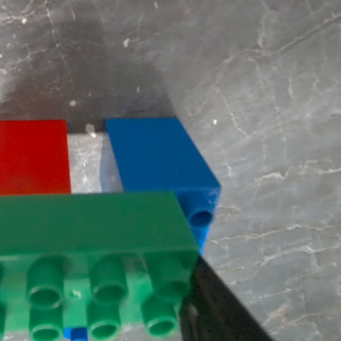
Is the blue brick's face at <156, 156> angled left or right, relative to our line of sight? Right
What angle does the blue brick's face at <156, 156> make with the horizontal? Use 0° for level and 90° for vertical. 87 deg
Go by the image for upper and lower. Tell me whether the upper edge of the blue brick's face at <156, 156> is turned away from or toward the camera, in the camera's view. Away
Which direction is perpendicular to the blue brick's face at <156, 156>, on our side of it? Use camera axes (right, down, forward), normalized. (0.18, -0.72, -0.67)
